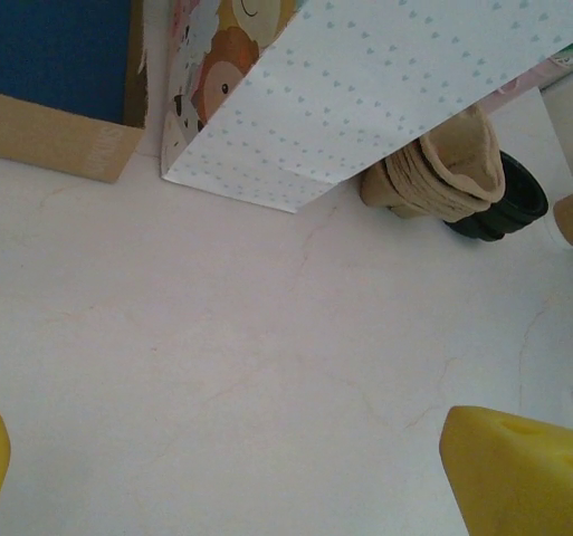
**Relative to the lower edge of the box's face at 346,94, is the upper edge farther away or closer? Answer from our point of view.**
Closer.

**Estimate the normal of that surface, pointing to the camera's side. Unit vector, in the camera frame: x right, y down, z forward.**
(0.05, 0.91, -0.40)

